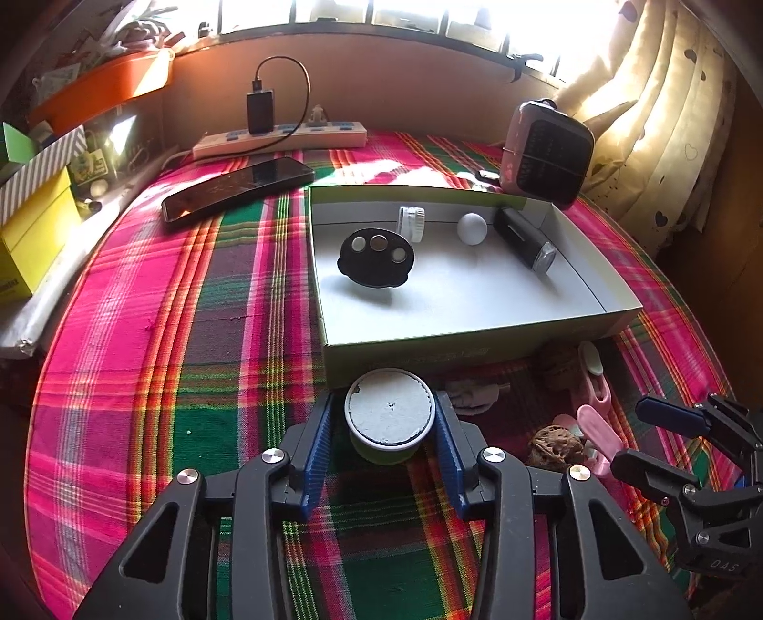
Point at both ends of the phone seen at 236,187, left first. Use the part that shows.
163,216 and 313,167
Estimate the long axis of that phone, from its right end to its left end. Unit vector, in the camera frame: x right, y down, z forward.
x=-0.78, y=0.40, z=-0.48
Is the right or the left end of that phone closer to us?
the left end
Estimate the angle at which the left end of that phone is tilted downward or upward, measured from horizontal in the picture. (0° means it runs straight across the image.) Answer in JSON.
{"direction": "down", "degrees": 18}
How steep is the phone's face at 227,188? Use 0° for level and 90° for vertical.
1 degree
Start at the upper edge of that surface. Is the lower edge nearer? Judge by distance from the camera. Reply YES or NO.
YES
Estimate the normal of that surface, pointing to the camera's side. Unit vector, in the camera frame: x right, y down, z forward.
x=0.11, y=-0.66, z=-0.74
